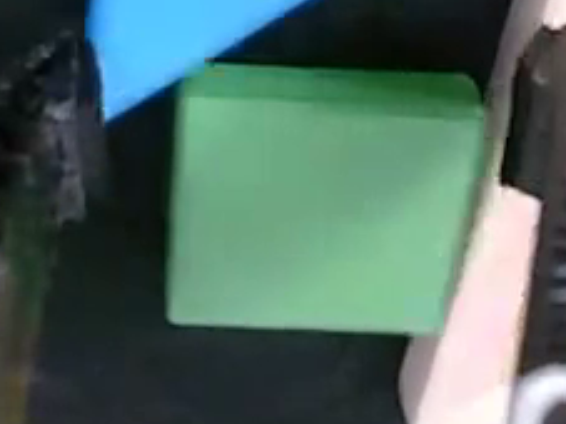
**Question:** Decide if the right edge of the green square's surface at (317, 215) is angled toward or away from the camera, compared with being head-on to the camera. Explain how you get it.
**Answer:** Normal (right, down, forward): x=0.11, y=0.62, z=-0.77
Result: Away from the camera

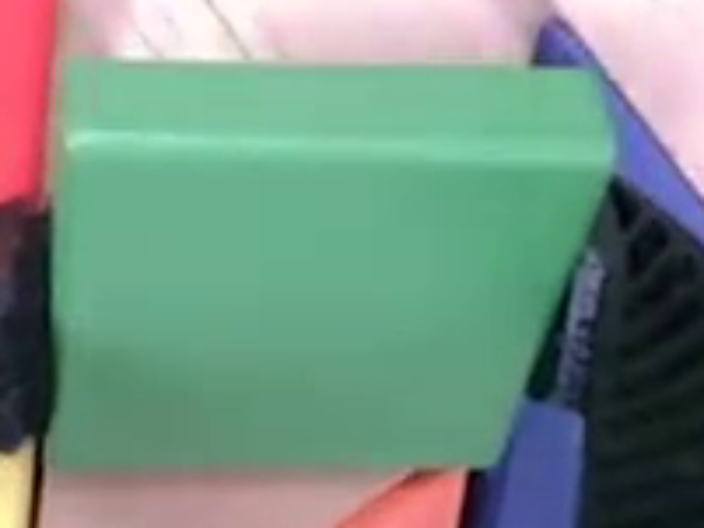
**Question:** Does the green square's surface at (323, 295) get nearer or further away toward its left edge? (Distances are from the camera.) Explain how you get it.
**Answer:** Normal (right, down, forward): x=0.12, y=0.67, z=-0.73
Result: Nearer

